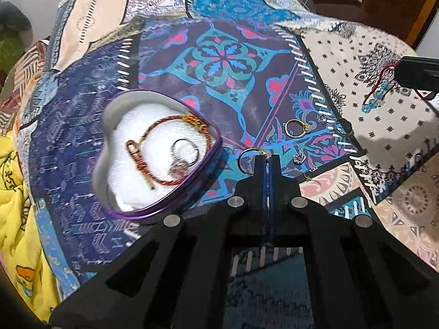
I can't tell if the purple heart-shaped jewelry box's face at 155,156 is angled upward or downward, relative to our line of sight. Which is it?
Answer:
up
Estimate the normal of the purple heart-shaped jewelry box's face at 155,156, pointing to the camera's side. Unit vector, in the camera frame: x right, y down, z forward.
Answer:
x=-0.04, y=-0.39, z=-0.92
